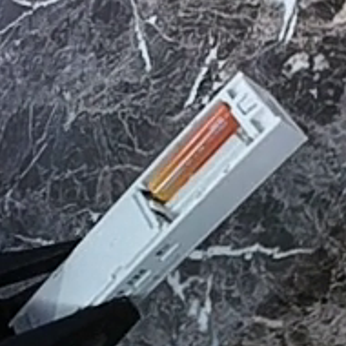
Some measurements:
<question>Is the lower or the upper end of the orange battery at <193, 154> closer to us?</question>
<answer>the upper end</answer>
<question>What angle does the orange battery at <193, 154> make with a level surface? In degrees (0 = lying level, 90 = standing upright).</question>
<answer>5 deg</answer>
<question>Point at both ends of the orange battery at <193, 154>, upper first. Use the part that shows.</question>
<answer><234, 111> and <153, 196></answer>
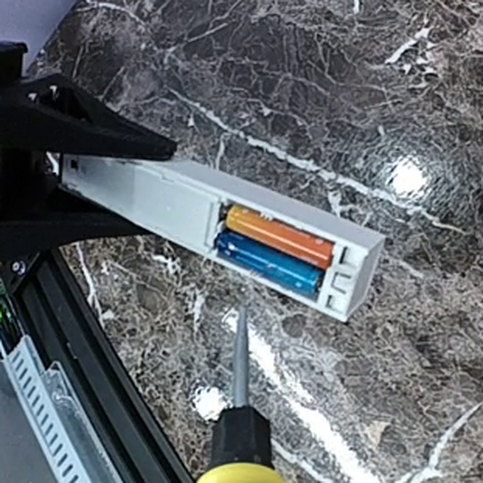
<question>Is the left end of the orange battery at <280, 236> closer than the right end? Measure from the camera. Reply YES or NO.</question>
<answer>NO</answer>
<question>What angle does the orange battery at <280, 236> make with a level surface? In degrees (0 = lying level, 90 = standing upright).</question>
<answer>11 deg</answer>
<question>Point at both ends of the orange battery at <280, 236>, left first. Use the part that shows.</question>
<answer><227, 214> and <332, 258></answer>
